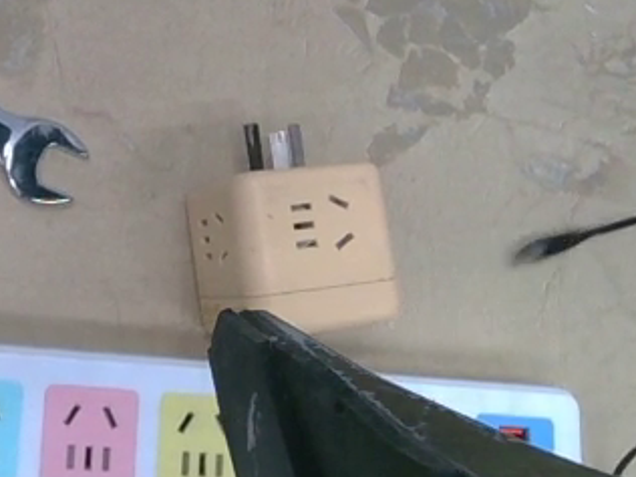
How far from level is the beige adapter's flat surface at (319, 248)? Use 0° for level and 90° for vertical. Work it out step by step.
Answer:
Normal (right, down, forward): x=0.48, y=-0.08, z=-0.88
Up: x=0.48, y=-0.08, z=-0.87
Result: 0°.
